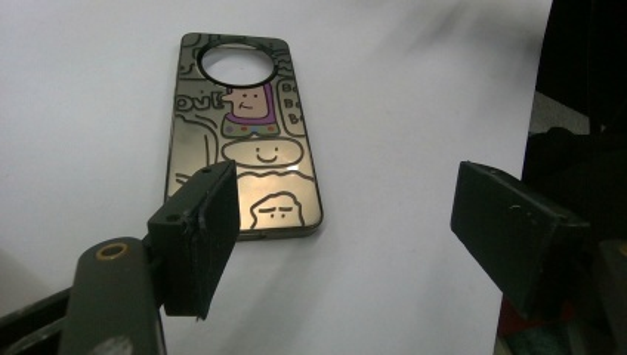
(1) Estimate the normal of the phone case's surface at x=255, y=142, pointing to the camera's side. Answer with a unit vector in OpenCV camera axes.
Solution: (0.19, -0.56, -0.81)
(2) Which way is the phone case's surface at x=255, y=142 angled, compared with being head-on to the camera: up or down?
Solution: up
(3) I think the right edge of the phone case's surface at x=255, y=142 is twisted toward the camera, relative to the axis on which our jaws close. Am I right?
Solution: nope
